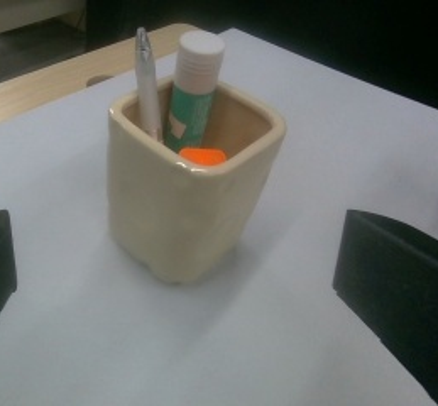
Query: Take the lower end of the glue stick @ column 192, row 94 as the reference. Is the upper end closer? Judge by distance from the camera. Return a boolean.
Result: True
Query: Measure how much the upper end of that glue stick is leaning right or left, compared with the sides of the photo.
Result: Right by 12°.
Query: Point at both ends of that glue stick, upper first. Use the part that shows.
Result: column 205, row 31 and column 180, row 152
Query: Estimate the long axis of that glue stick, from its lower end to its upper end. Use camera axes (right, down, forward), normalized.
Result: [0.23, -0.62, -0.75]
